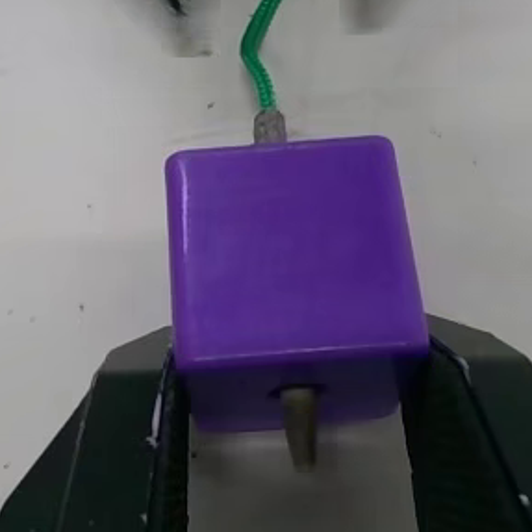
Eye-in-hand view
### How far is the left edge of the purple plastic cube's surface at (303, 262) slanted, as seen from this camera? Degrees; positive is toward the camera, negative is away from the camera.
3

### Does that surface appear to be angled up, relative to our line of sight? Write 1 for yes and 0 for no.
1

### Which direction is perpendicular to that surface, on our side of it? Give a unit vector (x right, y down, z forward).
[0.00, -0.46, -0.89]

